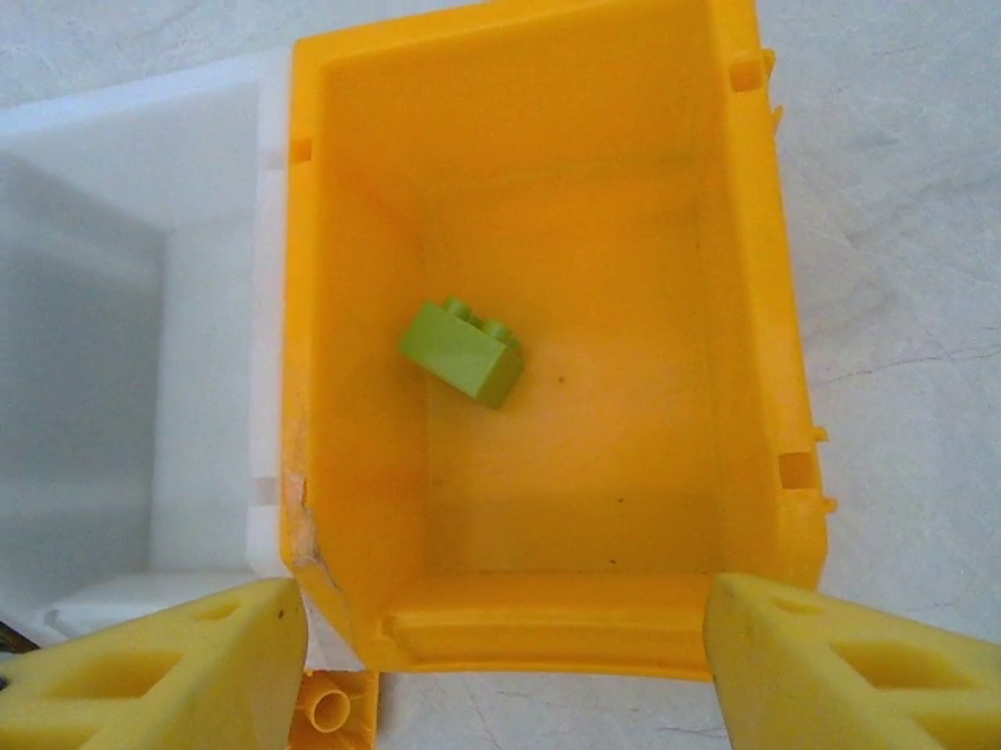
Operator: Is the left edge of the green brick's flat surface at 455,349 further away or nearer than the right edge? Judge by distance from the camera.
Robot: Further away
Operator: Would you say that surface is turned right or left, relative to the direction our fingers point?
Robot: Left
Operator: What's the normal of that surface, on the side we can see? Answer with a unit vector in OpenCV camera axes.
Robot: (-0.19, -0.14, -0.97)
